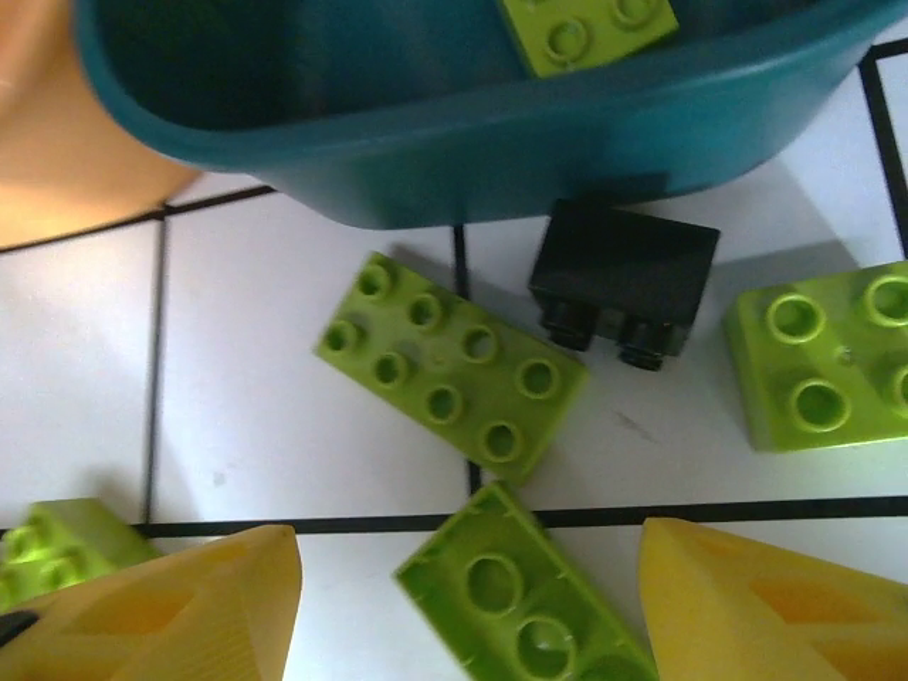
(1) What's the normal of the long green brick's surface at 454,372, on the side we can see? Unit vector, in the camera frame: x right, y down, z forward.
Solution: x=-0.30, y=-0.18, z=-0.94
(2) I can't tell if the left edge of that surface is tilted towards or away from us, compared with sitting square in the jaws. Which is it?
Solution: Away
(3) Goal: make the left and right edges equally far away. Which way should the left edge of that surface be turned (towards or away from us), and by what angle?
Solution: Turn it towards us by 18 degrees
